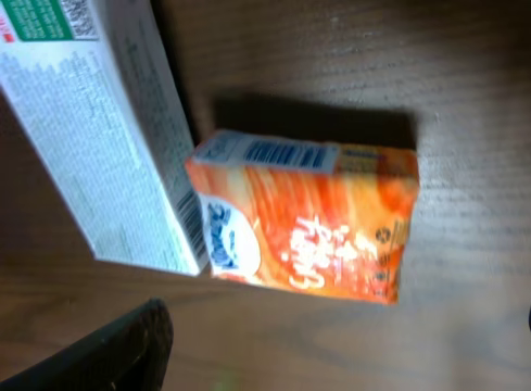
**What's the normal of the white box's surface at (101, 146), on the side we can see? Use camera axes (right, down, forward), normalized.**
[-0.37, 0.54, -0.76]

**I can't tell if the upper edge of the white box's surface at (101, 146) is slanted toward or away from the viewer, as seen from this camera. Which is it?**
Toward.

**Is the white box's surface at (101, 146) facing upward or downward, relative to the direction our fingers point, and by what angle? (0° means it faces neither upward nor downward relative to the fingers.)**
Down by 8 deg.

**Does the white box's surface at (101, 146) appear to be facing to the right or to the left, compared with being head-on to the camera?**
Left.

